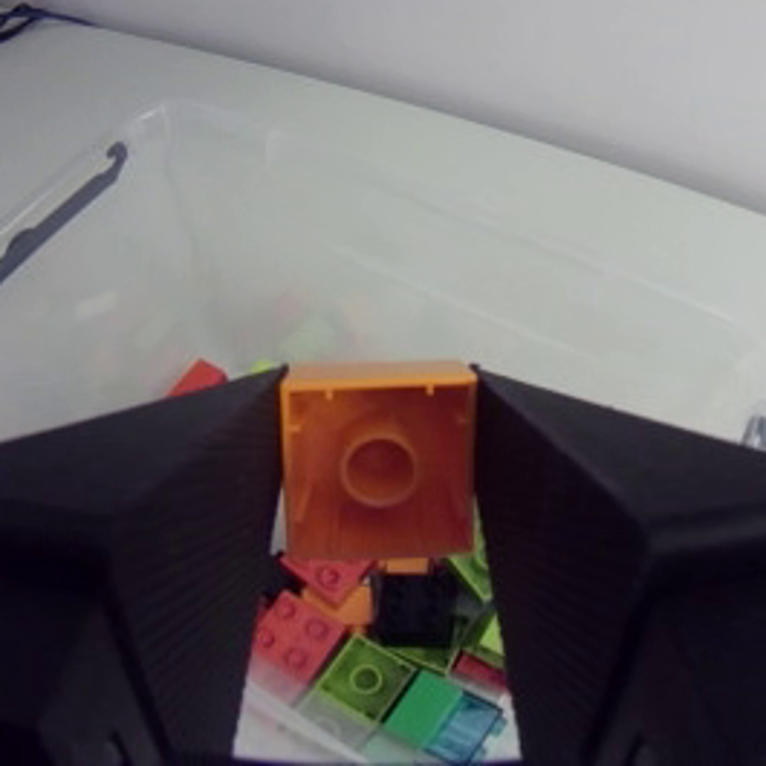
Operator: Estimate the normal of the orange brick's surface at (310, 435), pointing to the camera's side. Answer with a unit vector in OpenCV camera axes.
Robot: x=0.05, y=0.28, z=-0.96
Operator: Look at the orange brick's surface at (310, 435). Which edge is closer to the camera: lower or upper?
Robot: The upper edge
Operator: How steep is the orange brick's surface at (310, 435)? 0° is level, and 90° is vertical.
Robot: 47°
